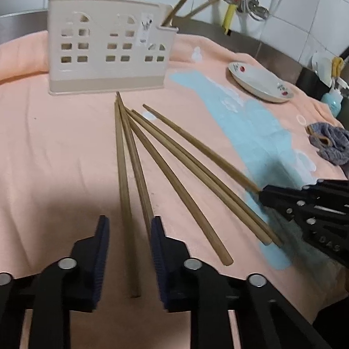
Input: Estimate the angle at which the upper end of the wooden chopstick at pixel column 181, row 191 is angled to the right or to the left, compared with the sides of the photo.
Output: left by 35°
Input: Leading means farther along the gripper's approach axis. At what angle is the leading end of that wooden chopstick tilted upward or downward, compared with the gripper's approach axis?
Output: up by 35°
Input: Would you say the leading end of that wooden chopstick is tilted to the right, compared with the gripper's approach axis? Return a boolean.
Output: false
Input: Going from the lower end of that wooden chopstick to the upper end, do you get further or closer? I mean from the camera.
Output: further
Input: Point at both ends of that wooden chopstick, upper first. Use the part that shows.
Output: column 128, row 118 and column 231, row 264
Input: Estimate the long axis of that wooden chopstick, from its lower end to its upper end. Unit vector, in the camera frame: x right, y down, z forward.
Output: x=-0.53, y=-0.71, z=0.46
